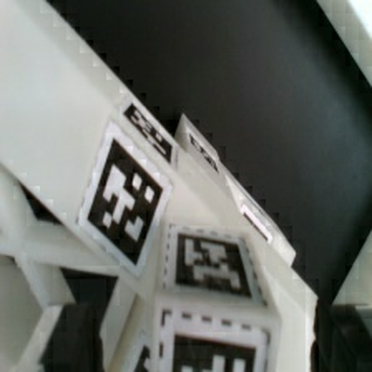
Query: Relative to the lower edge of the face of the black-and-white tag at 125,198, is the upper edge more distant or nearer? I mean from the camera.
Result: nearer
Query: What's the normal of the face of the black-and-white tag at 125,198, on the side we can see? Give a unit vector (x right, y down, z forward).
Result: x=0.04, y=0.29, z=-0.96
